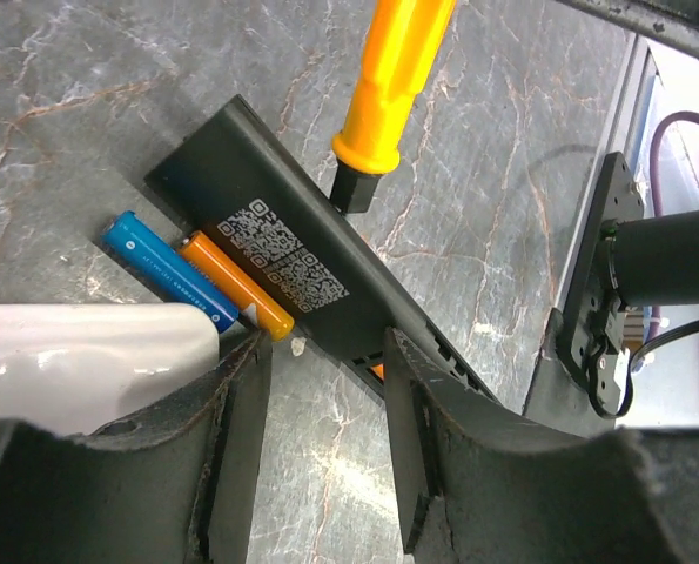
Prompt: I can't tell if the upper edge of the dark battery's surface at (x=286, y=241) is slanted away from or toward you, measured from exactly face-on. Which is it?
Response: toward

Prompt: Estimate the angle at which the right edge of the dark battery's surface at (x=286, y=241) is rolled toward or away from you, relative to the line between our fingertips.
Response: 12° toward

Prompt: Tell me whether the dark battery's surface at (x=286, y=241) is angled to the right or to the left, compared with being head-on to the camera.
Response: left

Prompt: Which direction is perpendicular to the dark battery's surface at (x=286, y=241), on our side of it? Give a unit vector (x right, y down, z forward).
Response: [-0.17, 0.66, -0.73]

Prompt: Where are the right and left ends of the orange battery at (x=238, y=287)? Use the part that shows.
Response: (x=286, y=334) and (x=188, y=237)

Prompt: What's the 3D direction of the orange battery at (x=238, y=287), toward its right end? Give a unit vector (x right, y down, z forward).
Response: [0.59, 0.68, 0.43]

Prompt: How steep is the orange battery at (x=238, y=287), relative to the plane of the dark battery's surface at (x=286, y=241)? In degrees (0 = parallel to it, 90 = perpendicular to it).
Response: 2°

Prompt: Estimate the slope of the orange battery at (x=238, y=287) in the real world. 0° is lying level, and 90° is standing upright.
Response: 1°

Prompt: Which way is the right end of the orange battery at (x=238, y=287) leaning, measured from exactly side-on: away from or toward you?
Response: away

